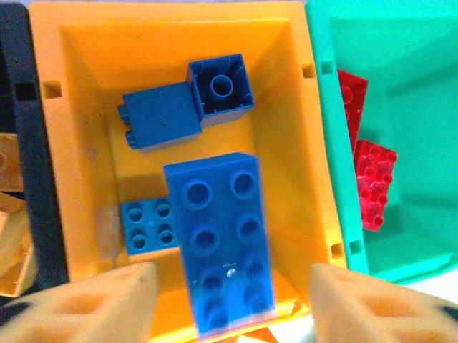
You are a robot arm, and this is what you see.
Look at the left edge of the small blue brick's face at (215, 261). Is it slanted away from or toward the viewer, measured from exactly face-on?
toward the viewer

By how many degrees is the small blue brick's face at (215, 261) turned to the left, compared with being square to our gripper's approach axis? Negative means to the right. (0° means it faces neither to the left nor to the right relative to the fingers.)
-15

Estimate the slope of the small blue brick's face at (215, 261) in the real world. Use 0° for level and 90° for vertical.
8 deg

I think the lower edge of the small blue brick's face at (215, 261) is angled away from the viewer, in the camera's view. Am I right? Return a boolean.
true

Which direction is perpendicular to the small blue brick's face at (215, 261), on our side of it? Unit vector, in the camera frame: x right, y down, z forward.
x=0.23, y=0.11, z=-0.97

